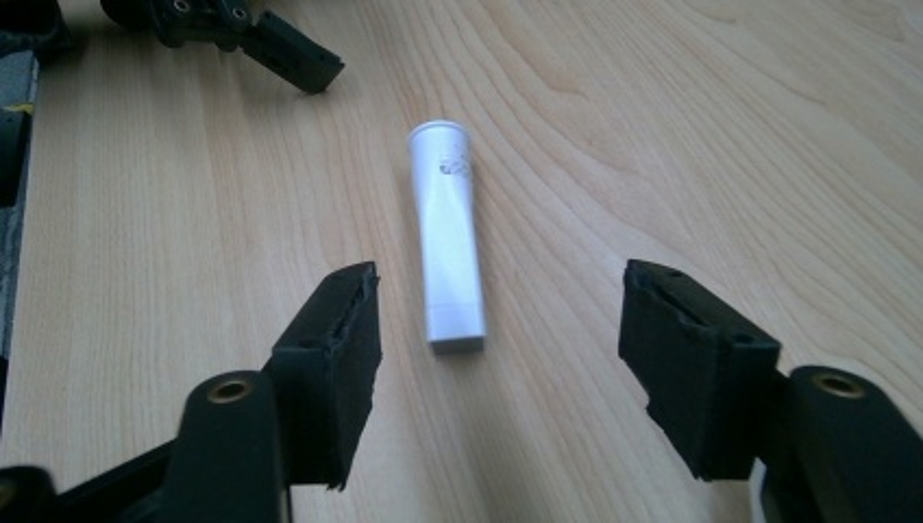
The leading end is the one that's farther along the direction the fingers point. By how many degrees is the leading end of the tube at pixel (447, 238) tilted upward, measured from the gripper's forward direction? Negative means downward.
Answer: 47
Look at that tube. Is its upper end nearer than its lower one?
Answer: no
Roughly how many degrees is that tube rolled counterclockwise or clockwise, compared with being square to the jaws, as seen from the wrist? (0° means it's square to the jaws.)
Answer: 8° CCW
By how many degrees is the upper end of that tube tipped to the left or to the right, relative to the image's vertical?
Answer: 6° left
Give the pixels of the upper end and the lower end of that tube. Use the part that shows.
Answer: (436, 120) and (459, 353)
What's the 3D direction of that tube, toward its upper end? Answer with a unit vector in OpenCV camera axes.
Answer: [-0.10, -0.90, 0.42]
